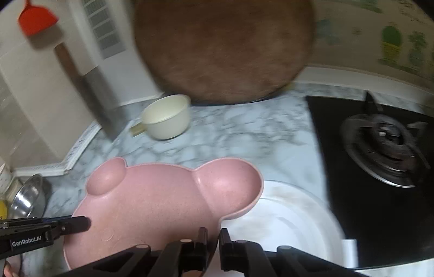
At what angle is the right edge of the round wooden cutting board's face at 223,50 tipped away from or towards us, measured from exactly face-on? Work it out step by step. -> Normal (right, down, forward): x=-0.06, y=0.67, z=-0.74
Result: towards us by 2°
